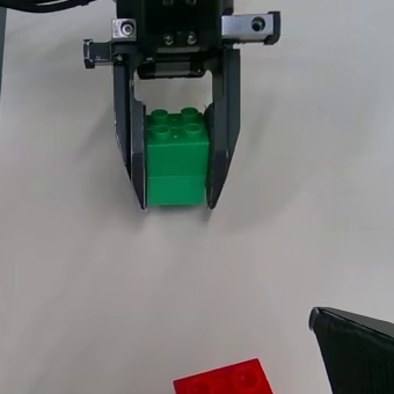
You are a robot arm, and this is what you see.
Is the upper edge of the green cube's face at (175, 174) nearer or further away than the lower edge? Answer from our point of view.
nearer
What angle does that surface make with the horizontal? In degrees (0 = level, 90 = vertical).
78°
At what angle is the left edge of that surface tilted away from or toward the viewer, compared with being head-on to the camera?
toward by 3°
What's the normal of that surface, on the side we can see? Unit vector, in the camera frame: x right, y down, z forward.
x=0.08, y=0.50, z=-0.86
